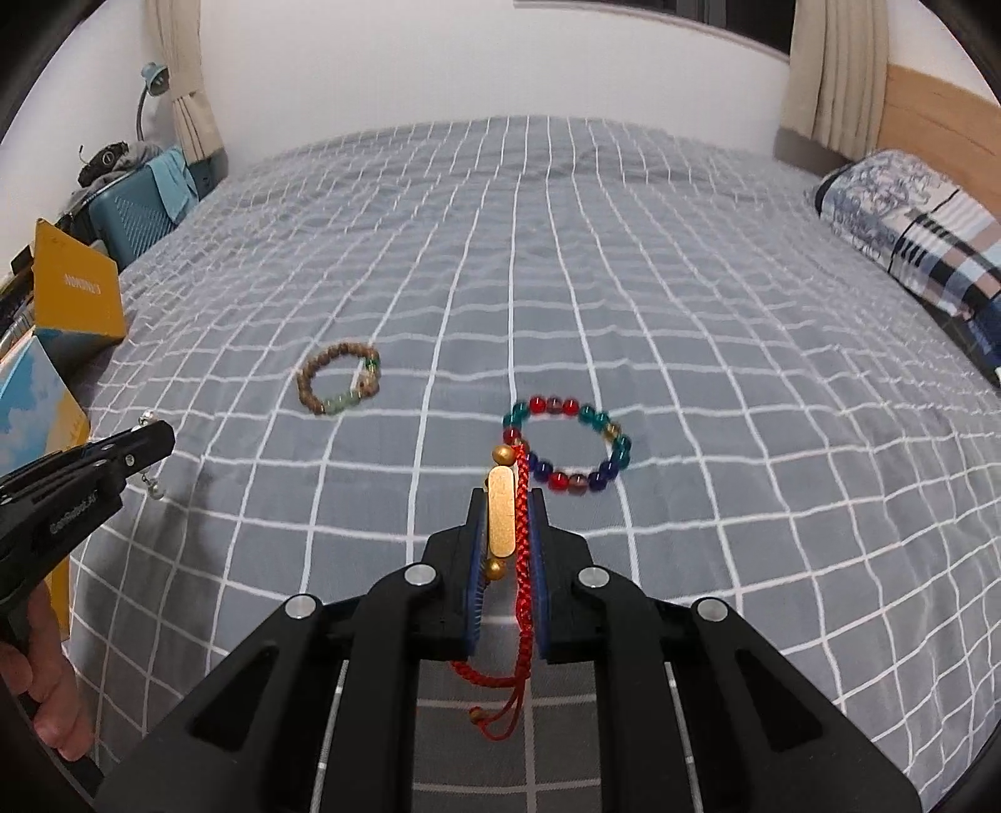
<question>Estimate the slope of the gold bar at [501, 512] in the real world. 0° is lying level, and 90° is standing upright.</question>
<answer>3°</answer>
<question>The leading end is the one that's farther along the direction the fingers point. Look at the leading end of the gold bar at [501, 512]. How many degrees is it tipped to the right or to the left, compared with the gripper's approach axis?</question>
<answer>1° to the left</answer>
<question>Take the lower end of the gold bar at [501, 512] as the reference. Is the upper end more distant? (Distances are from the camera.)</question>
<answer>yes</answer>
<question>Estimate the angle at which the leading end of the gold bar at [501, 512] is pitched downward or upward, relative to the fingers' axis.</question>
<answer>35° upward</answer>
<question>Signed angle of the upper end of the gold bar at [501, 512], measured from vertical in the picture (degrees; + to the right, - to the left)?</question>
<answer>-1</answer>
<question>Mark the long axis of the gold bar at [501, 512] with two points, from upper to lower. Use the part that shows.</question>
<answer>[501, 466] and [501, 558]</answer>
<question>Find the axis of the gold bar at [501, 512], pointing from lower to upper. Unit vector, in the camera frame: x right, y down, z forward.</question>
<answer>x=0.00, y=-0.76, z=0.65</answer>
